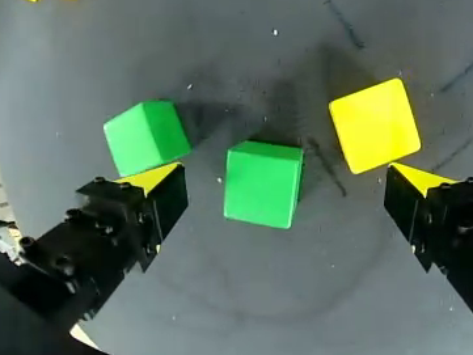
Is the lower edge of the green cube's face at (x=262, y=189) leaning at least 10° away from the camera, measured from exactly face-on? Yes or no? yes
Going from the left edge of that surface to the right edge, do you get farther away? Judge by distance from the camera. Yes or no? no
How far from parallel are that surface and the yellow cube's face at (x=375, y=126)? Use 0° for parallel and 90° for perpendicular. 1°
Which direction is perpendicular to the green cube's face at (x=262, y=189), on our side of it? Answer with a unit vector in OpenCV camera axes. [-0.30, 0.27, -0.91]
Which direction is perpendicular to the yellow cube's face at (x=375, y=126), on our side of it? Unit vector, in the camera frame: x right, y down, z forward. [-0.32, 0.28, -0.91]
